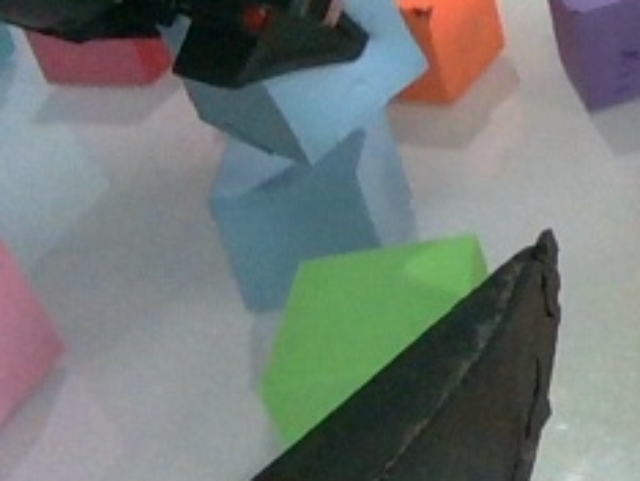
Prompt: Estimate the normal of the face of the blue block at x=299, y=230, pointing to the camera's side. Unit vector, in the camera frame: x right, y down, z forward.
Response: x=-0.09, y=0.66, z=-0.74

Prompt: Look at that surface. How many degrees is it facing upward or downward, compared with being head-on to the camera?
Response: Downward by 41°

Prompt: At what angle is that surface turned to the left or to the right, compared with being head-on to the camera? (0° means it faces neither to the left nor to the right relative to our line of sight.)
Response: To the left by 8°

